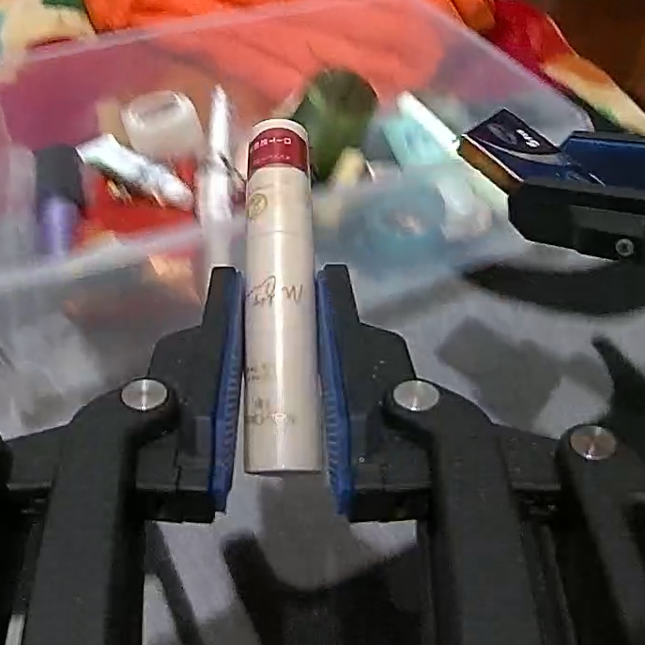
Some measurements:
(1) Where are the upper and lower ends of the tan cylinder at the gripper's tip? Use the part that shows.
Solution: (278, 119) and (282, 472)
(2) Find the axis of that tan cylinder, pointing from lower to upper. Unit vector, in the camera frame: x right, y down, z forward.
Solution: x=-0.05, y=-0.94, z=0.35
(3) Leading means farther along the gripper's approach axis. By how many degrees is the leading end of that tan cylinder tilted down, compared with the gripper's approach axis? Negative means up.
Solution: -36
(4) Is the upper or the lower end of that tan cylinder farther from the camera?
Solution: the upper end
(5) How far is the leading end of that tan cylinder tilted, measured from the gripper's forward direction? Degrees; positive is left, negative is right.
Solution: 1
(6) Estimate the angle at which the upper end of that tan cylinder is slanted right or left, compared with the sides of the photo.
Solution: left by 1 degree
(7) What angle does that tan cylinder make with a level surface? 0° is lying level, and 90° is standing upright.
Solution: 14 degrees
